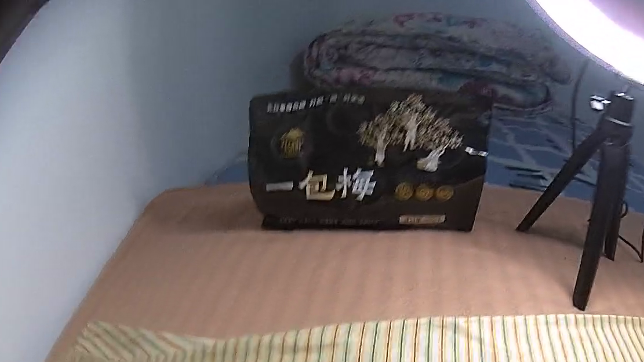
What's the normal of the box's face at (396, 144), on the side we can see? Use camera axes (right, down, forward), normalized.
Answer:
(-0.21, 0.18, -0.96)
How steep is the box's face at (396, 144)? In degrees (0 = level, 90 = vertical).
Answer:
78 degrees.
